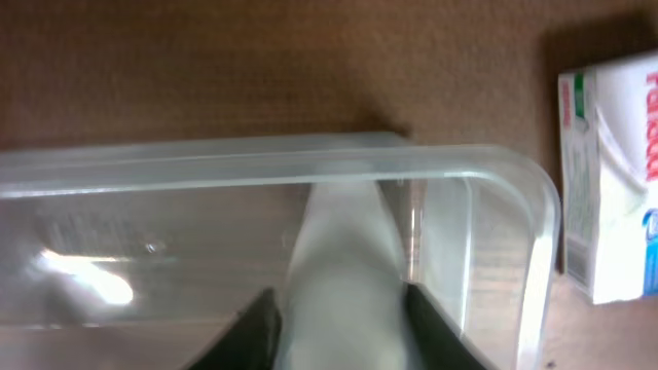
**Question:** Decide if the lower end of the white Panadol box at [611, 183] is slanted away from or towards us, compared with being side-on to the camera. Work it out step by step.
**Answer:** Ends: lower [613, 306]; upper [609, 61]
Axis, upper to lower (right, down, forward): (0.26, 0.92, 0.30)
Result: away

